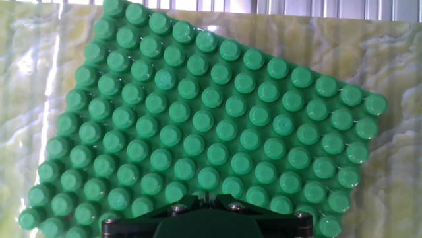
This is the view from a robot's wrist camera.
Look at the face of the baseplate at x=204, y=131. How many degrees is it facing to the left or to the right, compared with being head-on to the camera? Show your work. Normal (right, down, forward): x=-0.05, y=-0.03, z=-1.00
Result: 4 degrees to the left
